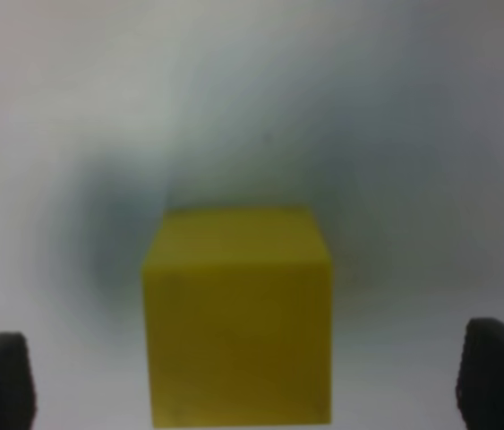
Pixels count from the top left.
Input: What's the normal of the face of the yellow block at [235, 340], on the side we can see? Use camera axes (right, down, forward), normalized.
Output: [0.05, 0.20, -0.98]
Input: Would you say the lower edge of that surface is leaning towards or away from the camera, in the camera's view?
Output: Away
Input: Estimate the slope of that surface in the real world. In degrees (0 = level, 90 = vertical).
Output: 3°
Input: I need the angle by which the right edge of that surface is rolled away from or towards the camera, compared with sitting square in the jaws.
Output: 1° towards
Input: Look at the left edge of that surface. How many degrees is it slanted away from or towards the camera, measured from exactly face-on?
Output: 1° towards
